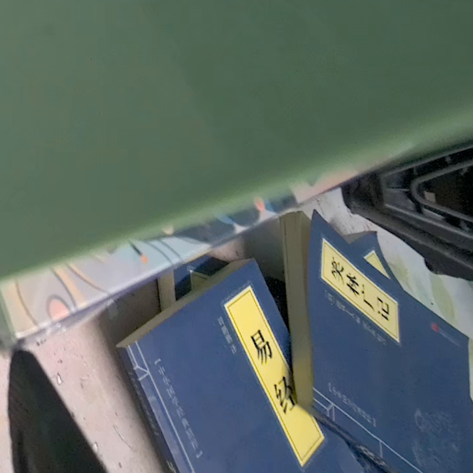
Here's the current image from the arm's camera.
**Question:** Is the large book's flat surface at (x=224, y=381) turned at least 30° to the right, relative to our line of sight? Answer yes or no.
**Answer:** Yes.

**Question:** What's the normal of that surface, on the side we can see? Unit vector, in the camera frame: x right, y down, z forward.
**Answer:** [0.79, -0.20, -0.57]

